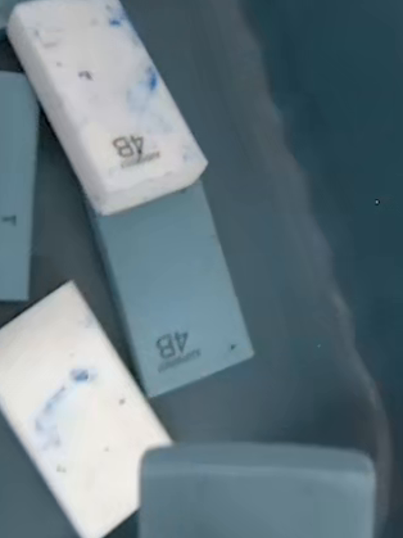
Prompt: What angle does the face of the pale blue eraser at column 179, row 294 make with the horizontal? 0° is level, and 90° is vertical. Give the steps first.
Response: Normal (right, down, forward): x=0.25, y=-0.04, z=-0.97
Up: x=0.24, y=-0.04, z=-0.97
Result: 1°

